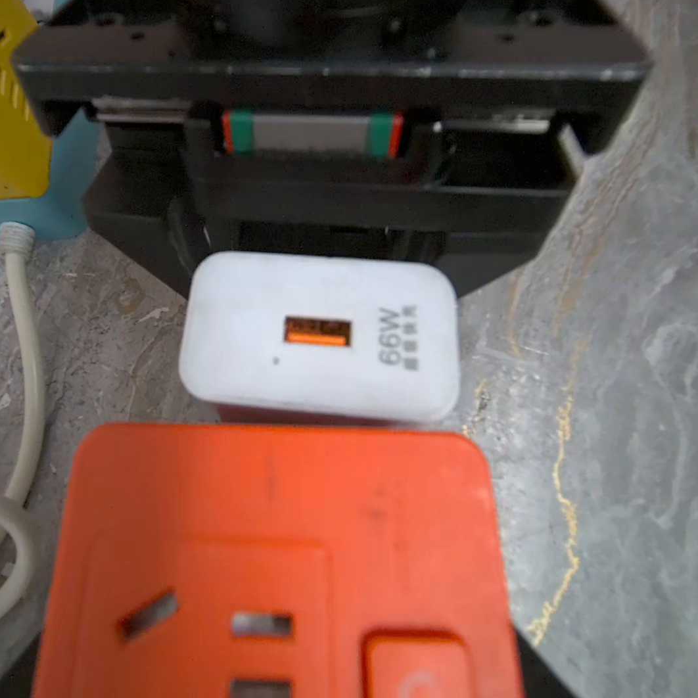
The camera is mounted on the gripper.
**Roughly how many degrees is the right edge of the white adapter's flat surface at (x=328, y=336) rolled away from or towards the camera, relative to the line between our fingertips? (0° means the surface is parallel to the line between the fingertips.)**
4° towards.

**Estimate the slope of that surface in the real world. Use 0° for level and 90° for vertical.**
4°.

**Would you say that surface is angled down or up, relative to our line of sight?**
Up.

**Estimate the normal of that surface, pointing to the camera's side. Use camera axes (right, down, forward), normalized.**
(0.09, -0.25, -0.97)

